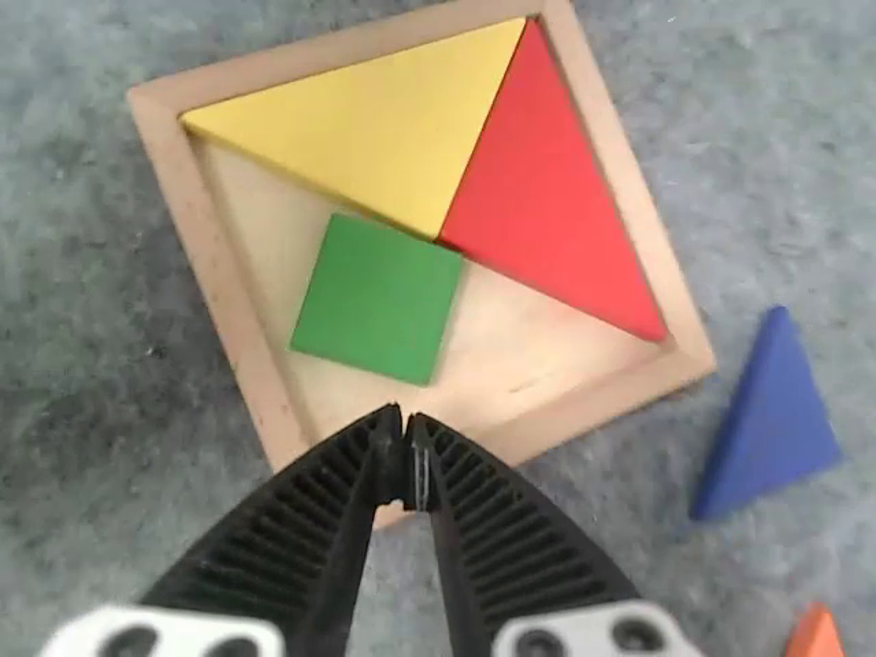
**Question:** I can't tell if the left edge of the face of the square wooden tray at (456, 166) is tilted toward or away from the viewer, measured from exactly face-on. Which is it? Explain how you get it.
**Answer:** Normal (right, down, forward): [0.20, -0.11, -0.97]
Result: Toward.

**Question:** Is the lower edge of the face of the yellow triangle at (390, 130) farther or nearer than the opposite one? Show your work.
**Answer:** Normal (right, down, forward): [0.19, -0.14, -0.97]
Result: Nearer.

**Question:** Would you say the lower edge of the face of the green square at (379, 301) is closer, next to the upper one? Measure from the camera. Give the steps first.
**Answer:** Normal (right, down, forward): [0.19, -0.10, -0.98]
Result: Yes.

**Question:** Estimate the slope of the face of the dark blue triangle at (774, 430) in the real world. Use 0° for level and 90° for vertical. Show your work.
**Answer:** Normal (right, down, forward): [0.15, -0.14, -0.98]
Up: [0.18, -0.12, -0.98]
Result: 2 degrees.

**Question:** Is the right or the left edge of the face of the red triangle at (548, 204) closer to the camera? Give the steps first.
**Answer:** Normal (right, down, forward): [0.20, -0.11, -0.97]
Result: Left.

